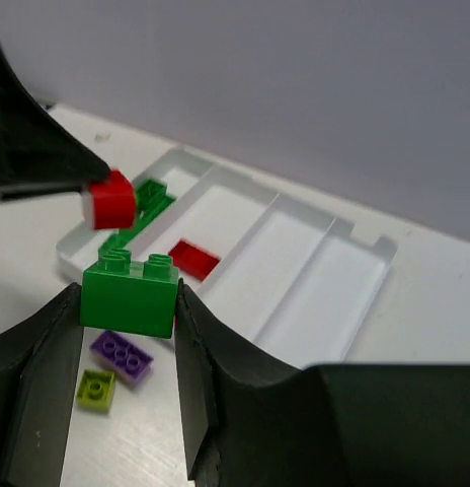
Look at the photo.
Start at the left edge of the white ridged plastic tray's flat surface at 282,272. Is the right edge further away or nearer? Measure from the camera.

Further away

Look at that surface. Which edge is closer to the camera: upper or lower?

The lower edge

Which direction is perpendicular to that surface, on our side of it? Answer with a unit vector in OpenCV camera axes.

(0.12, -0.67, -0.73)

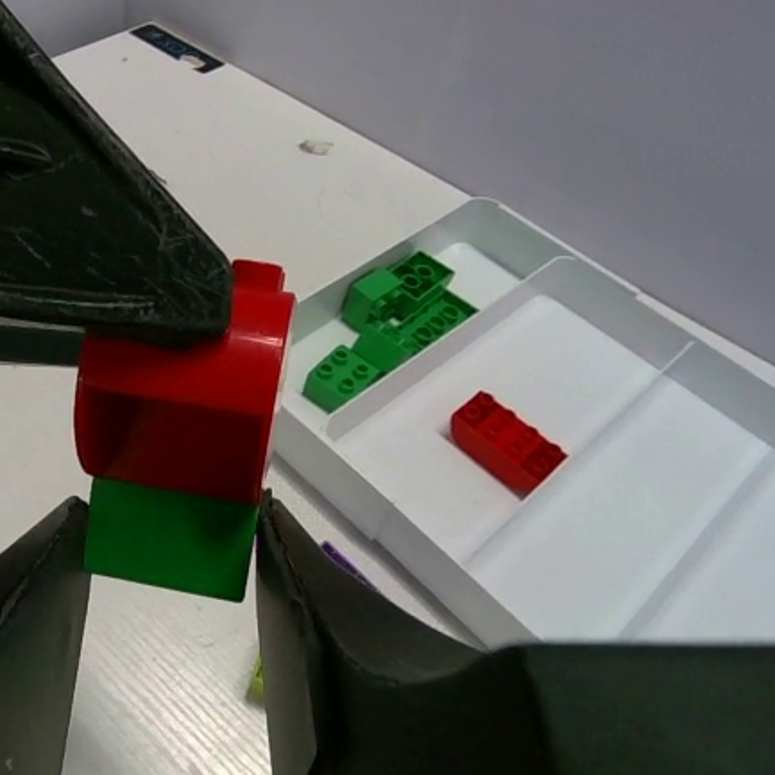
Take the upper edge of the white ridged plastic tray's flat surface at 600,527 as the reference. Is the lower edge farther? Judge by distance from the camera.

No

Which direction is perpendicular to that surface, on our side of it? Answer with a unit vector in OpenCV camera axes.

(0.27, -0.64, -0.72)

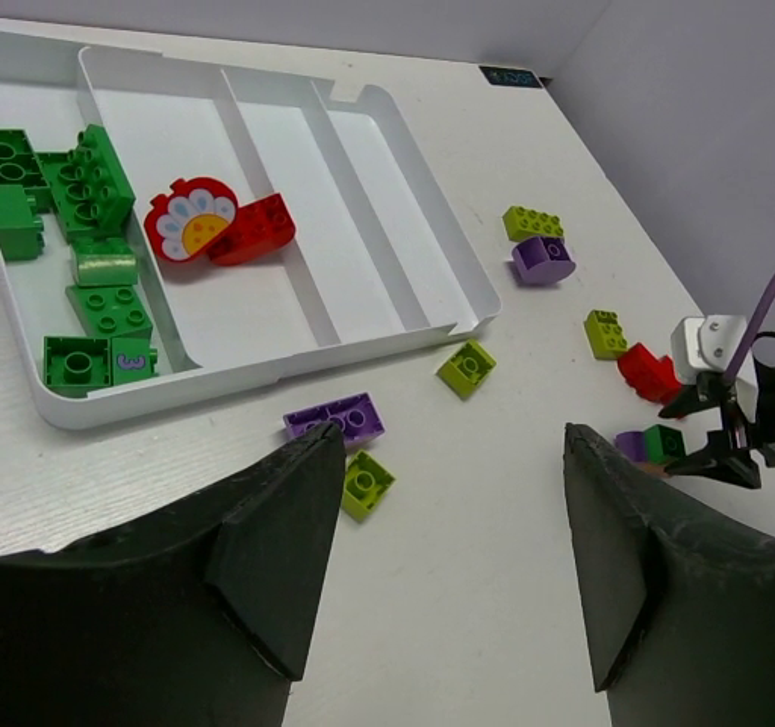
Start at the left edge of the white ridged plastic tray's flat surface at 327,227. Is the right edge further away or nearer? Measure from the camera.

Further away

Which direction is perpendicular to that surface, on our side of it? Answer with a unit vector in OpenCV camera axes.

(0.41, -0.46, -0.79)

